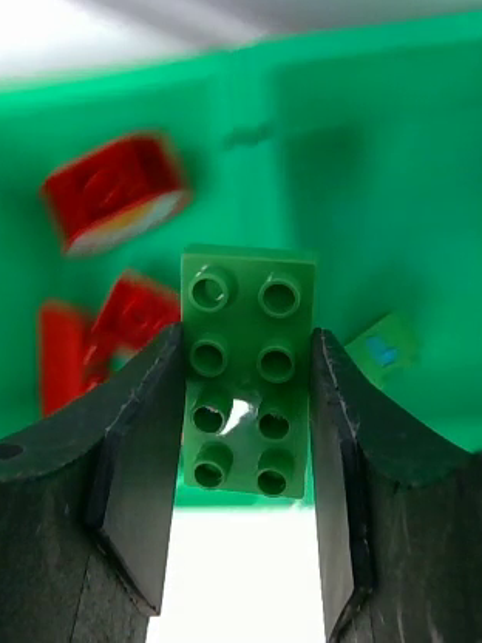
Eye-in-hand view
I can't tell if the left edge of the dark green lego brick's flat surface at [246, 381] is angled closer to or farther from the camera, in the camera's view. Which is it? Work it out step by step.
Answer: Normal (right, down, forward): [-0.15, 0.26, -0.95]
Result: farther
